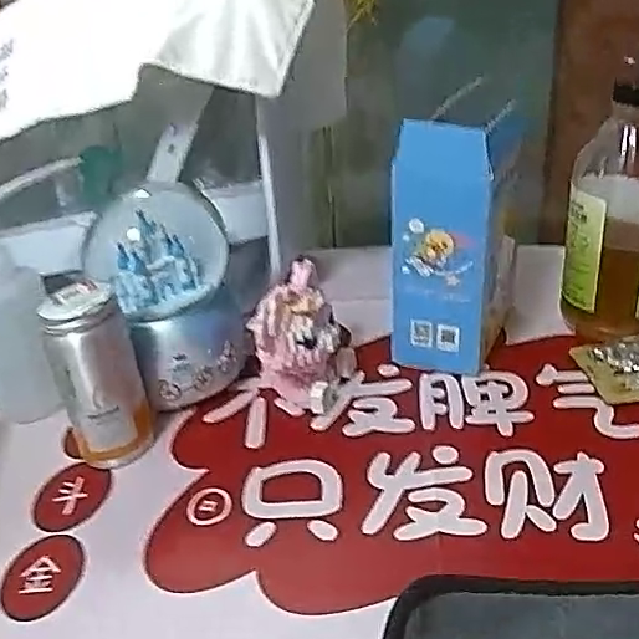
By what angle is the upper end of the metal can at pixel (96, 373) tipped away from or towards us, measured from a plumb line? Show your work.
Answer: Ends: upper (69, 284); lower (127, 462)
Axis, lower to upper (right, down, forward): (-0.15, -0.90, -0.40)
Up: (-0.10, -0.87, -0.47)
Result: Away from us by 5 degrees.
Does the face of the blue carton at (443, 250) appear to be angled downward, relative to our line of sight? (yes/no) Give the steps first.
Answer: Normal (right, down, forward): (-0.41, 0.47, -0.78)
Result: Yes.
